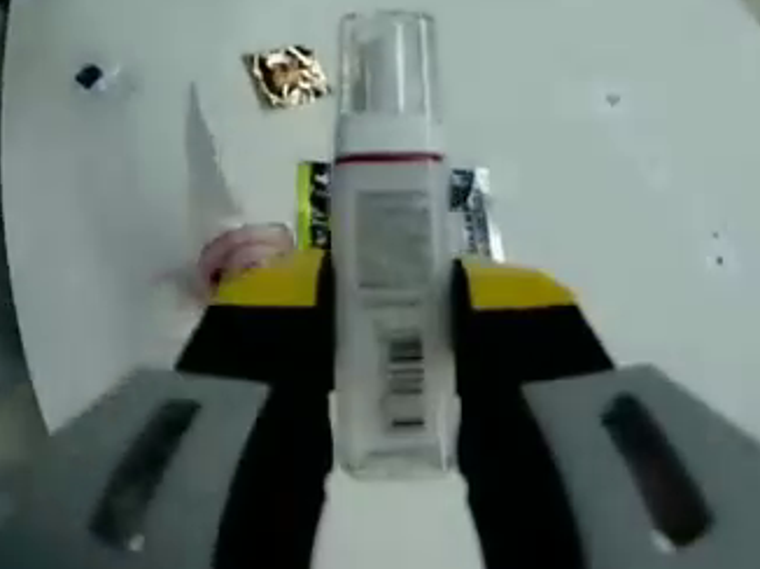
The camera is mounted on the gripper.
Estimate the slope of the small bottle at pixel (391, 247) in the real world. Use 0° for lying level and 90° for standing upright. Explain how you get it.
Ends: lower (399, 476); upper (385, 13)
Axis, upper to lower (right, down, forward): (0.02, 1.00, 0.02)
Up: (0.23, -0.24, -0.94)
Result: 15 degrees
